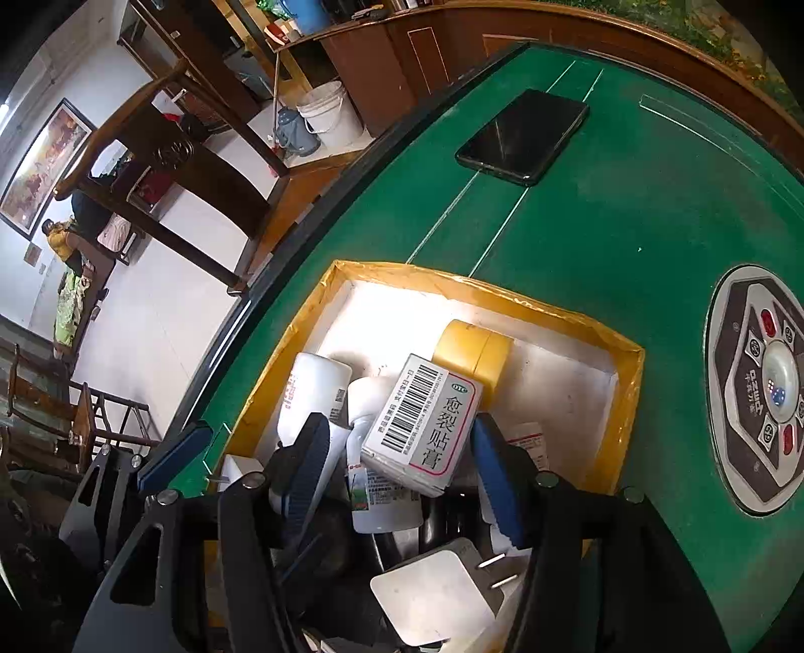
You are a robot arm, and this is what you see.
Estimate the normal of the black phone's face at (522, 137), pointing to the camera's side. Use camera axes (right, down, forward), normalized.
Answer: x=-0.30, y=-0.36, z=-0.88
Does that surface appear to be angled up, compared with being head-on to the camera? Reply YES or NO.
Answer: YES
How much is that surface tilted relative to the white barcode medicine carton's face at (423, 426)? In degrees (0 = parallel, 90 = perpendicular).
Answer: 22 degrees
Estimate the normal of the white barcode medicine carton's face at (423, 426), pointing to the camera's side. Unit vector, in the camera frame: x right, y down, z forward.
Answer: x=0.05, y=-0.50, z=-0.87
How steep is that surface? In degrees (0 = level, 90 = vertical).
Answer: 21 degrees
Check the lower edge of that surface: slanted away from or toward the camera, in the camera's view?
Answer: toward
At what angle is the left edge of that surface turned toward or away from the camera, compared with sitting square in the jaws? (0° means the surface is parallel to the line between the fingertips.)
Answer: 3 degrees toward
